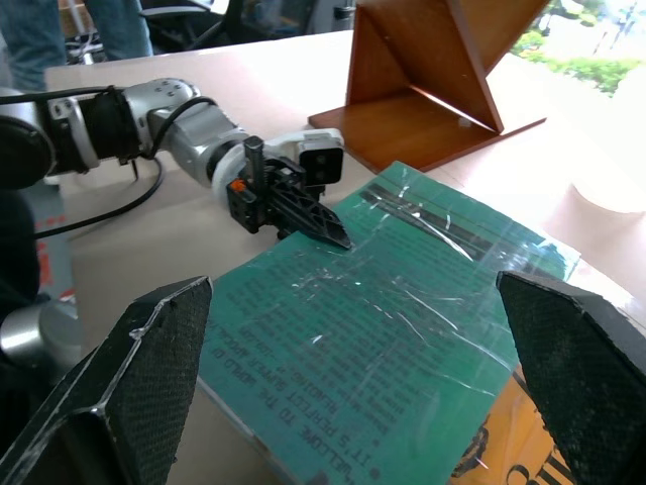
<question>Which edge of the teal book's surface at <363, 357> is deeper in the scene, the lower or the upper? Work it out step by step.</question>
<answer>Normal (right, down, forward): x=0.03, y=-0.73, z=-0.69
Result: The upper edge.</answer>
